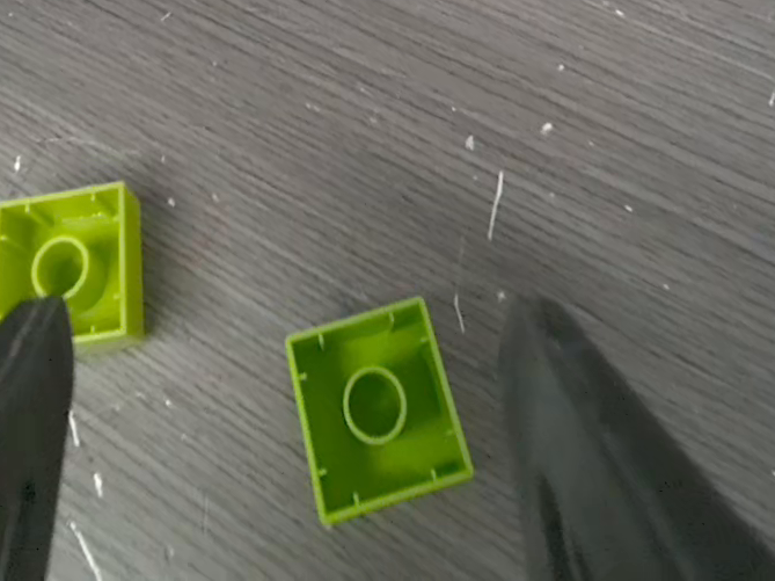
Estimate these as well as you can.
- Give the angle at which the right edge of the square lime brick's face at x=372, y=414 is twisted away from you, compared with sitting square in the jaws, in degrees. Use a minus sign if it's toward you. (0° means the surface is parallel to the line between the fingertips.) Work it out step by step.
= Normal (right, down, forward): x=0.01, y=-0.22, z=-0.98
Line between the fingertips: x=1.00, y=-0.01, z=0.10
Result: -5
